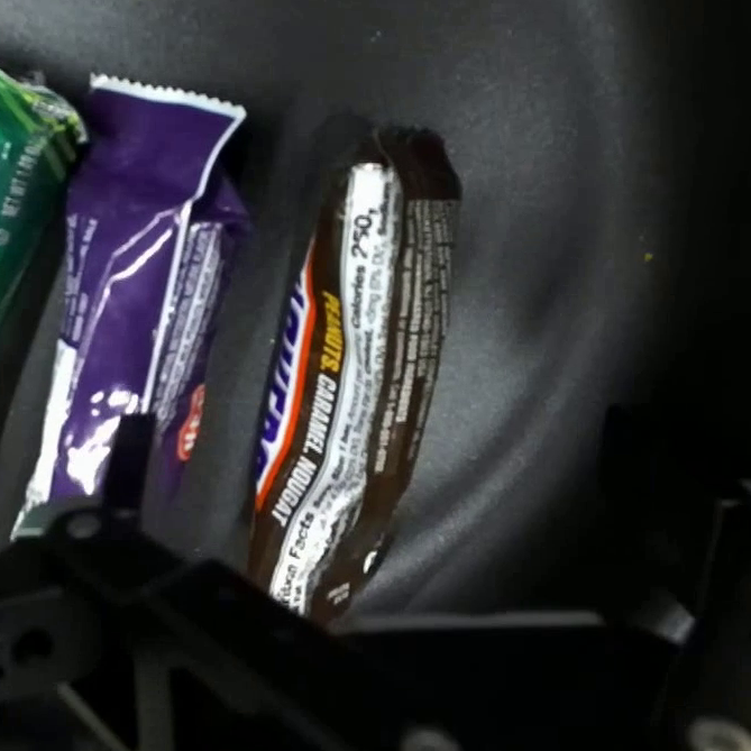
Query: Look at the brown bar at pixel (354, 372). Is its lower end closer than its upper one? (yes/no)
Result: No.
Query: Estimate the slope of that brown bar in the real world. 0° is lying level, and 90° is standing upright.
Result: 3 degrees.
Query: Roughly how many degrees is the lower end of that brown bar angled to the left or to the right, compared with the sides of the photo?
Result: Left by 13 degrees.
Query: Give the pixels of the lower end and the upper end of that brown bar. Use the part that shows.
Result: (298, 617) and (411, 126)
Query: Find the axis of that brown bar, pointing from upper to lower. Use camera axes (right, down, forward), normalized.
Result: (-0.21, 0.89, 0.41)
